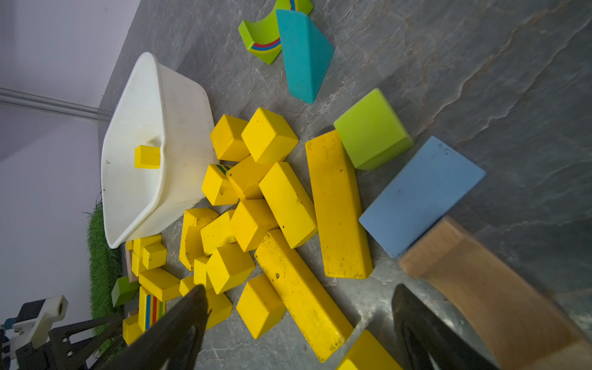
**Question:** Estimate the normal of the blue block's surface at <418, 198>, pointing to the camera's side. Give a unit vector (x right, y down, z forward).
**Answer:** (-0.61, 0.00, -0.79)

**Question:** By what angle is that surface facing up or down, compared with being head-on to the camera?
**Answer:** down by 3°

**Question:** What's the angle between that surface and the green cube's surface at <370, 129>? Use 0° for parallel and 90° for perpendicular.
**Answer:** 1°

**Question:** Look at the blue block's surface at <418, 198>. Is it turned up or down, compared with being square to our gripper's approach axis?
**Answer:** up

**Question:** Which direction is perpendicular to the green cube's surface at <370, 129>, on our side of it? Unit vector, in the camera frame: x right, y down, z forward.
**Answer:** (-0.60, 0.02, -0.80)

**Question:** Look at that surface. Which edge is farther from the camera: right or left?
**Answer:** the left edge

